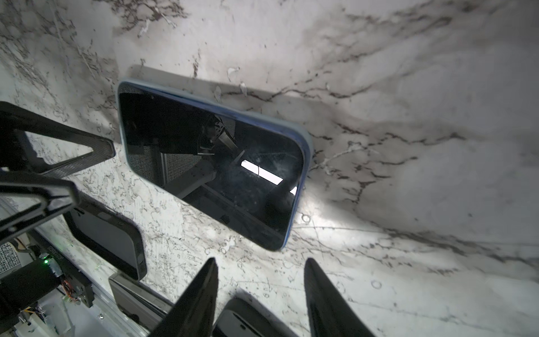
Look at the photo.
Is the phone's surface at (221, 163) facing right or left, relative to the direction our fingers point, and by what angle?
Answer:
25 degrees left
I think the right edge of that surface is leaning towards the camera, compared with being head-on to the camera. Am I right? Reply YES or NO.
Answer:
YES
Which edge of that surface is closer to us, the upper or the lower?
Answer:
the upper edge
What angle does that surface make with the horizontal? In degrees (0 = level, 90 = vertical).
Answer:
4 degrees
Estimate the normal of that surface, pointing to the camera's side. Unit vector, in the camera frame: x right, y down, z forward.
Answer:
(-0.37, 0.39, -0.85)
